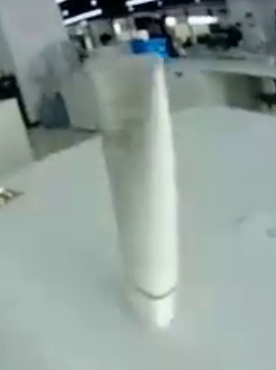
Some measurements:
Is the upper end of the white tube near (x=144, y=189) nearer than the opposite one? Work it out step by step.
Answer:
Ends: upper (x=120, y=54); lower (x=152, y=327)
Axis, lower to upper (right, down, forward): x=-0.10, y=-0.92, z=-0.37
Result: Yes
